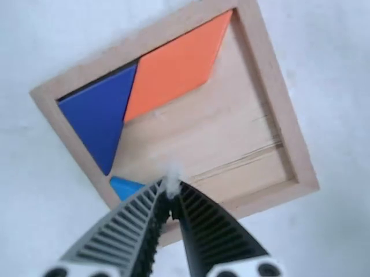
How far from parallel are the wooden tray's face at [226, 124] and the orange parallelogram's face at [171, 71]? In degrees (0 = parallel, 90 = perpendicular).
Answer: 3 degrees
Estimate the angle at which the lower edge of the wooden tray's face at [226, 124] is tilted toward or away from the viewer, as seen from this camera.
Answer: 23 degrees away from the viewer
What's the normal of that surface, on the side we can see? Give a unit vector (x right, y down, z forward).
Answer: x=0.00, y=0.43, z=-0.90
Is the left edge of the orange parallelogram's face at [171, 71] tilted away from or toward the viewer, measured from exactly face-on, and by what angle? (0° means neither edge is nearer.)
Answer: 0 degrees
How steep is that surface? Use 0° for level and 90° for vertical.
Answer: 2 degrees
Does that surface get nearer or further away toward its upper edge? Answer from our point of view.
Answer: Nearer
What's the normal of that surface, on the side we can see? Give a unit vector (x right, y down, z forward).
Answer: x=0.04, y=0.43, z=-0.90
